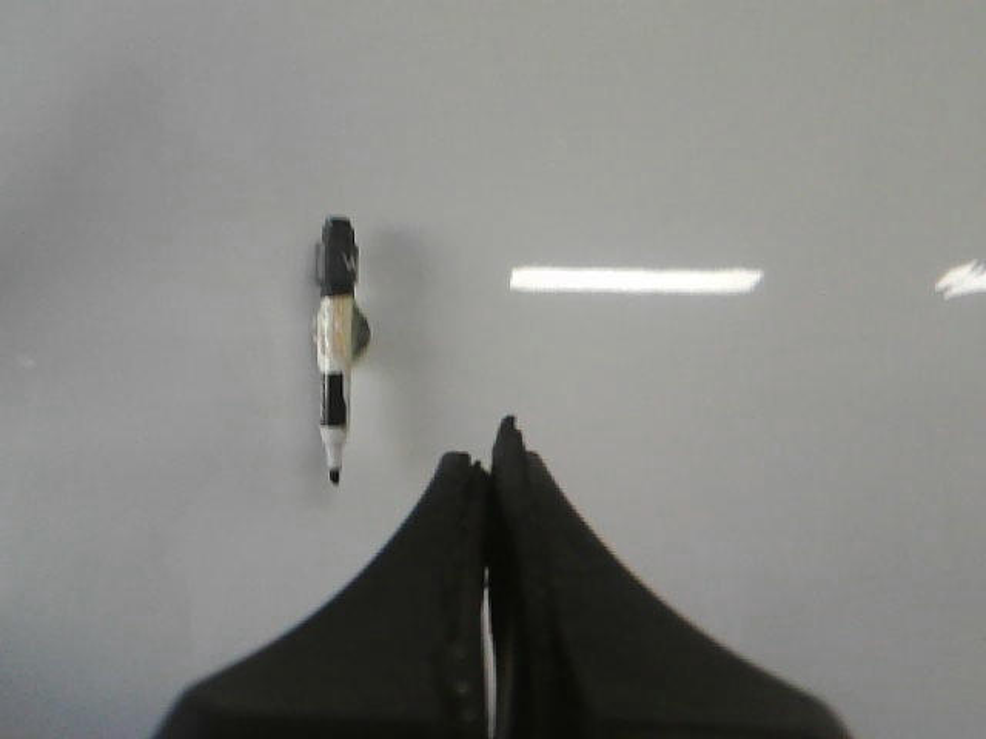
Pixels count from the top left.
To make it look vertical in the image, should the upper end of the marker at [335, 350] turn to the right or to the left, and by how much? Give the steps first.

Ends: upper [337, 217]; lower [333, 484]
Result: Turn it 1° left

